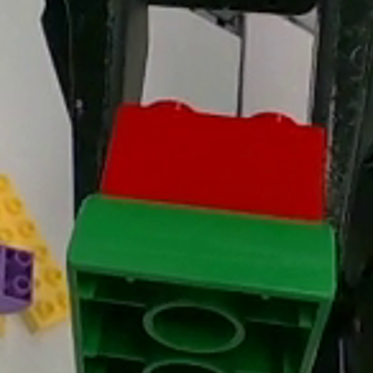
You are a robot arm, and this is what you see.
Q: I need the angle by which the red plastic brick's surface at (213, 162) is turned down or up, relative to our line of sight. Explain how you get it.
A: Normal (right, down, forward): (0.05, -0.68, -0.73)
Result: 45 deg up.
